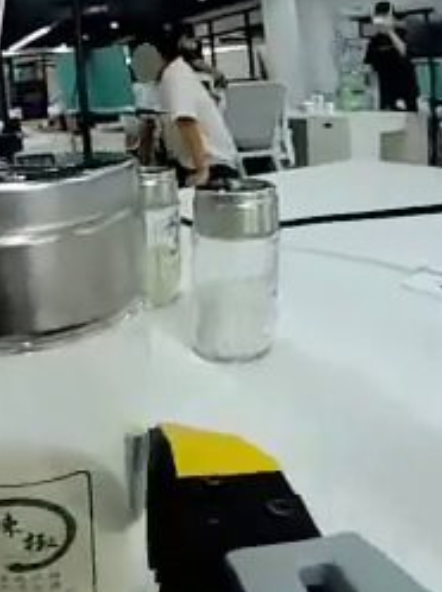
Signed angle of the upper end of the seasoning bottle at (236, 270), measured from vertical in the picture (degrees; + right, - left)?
1
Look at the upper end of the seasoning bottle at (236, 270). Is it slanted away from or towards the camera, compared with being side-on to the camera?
towards
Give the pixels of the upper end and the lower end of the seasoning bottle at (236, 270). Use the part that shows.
(235, 179) and (232, 360)
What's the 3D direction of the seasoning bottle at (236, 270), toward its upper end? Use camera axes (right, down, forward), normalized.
[0.01, -0.94, -0.35]
